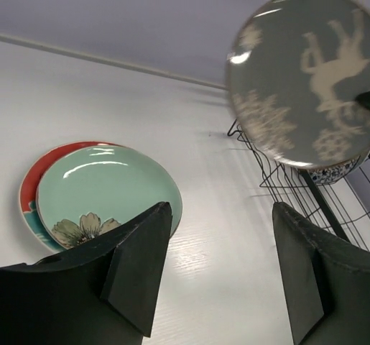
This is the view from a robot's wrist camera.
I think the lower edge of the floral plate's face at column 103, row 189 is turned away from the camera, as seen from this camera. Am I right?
no
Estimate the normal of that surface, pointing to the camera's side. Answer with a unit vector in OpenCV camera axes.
(0.31, -0.51, -0.80)
